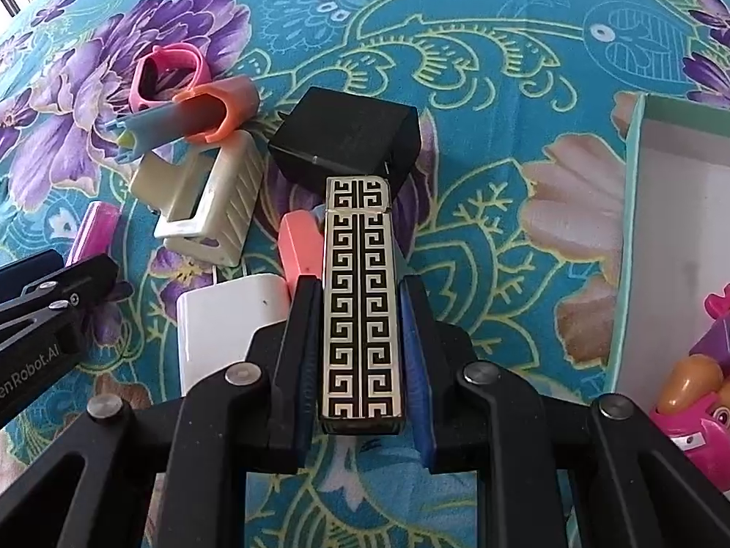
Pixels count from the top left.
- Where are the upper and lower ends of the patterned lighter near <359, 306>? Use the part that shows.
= <355, 177> and <362, 434>
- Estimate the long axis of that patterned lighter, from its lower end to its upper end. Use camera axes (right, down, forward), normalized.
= x=-0.03, y=-0.81, z=0.59
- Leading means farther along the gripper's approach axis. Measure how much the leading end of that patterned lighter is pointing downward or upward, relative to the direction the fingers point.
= Up by 26°
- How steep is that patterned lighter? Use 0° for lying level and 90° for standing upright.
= 13°
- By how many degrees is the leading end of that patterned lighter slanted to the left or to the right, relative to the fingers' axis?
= Left by 1°
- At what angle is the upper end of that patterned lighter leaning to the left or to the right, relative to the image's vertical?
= Left by 2°
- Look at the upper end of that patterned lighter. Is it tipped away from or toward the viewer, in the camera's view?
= Away
